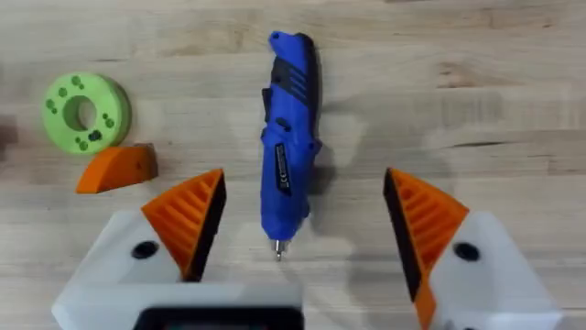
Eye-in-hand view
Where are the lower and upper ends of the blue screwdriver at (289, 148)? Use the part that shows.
(278, 260) and (301, 33)
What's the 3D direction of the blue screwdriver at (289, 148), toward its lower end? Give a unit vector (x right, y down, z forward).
[-0.10, 0.99, 0.03]
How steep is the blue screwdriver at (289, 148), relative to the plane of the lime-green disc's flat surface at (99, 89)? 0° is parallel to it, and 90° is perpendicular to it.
3 degrees
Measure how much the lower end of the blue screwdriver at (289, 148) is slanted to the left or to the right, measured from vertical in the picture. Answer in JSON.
{"direction": "left", "degrees": 6}
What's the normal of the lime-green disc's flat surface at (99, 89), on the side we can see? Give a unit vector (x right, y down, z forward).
[-0.09, 0.08, -0.99]
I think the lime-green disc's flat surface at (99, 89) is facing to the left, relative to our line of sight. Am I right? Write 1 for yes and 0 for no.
1
